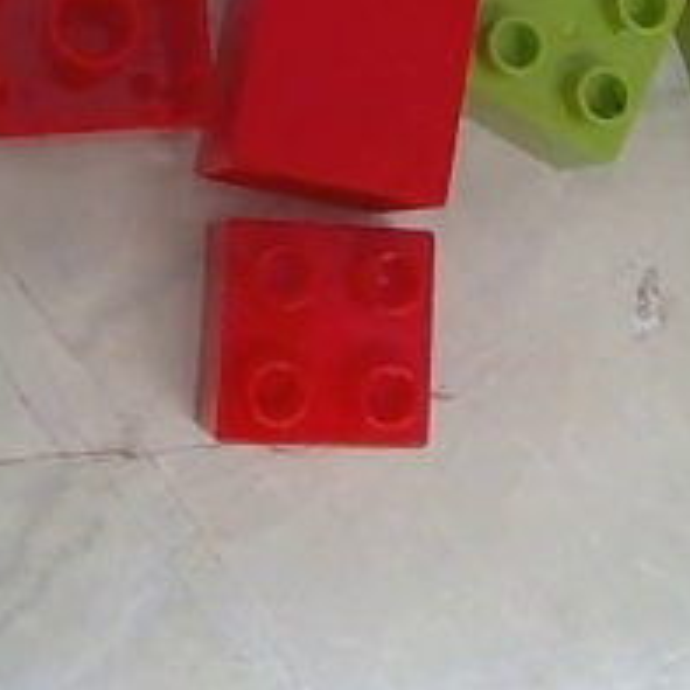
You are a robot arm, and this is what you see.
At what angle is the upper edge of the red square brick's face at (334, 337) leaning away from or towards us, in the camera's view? towards by 3 deg
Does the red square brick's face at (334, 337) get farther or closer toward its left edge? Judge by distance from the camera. closer
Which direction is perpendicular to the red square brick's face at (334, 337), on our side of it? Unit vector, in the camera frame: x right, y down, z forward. (0.23, 0.05, -0.97)
